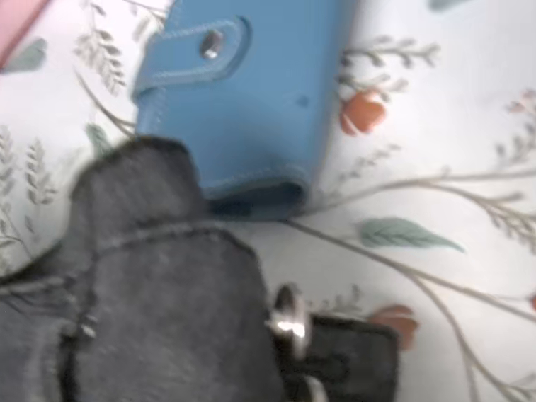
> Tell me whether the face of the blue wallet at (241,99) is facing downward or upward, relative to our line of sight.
Up
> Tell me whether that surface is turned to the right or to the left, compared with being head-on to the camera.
Left
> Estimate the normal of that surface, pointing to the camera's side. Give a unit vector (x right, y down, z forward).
x=-0.31, y=-0.55, z=-0.78
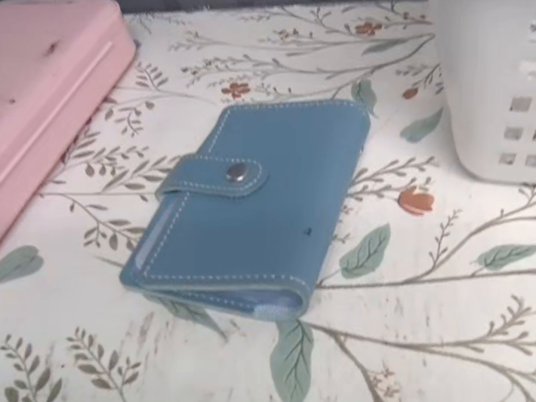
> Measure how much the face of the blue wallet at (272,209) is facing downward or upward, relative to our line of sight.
Up by 49°
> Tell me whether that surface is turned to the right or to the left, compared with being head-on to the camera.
Left
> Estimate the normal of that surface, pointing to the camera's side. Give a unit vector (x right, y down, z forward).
x=-0.25, y=-0.74, z=-0.62
